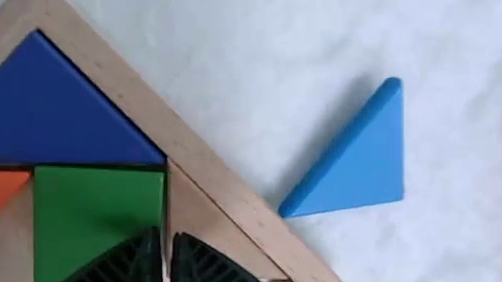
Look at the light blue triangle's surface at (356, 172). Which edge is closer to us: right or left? The left edge
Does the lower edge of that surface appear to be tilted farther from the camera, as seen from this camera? Yes
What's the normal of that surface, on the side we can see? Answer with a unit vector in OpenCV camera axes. x=0.24, y=0.17, z=-0.96
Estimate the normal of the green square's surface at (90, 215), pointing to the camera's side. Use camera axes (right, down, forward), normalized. x=0.17, y=0.13, z=-0.98
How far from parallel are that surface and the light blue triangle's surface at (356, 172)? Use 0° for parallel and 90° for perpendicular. 5°
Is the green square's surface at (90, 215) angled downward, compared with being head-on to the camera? Yes
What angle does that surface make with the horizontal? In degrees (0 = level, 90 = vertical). 1°
